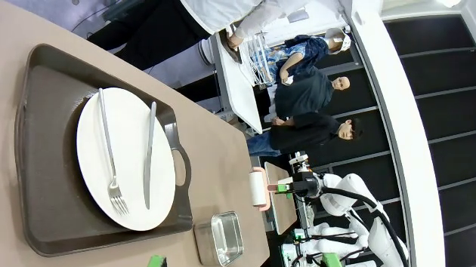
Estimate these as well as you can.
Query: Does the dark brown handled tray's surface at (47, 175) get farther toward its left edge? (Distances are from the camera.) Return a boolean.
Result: false
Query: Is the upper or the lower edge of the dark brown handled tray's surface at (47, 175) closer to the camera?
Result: lower
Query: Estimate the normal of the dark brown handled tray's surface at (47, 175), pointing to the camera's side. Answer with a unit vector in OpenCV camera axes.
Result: [0.90, -0.28, -0.34]
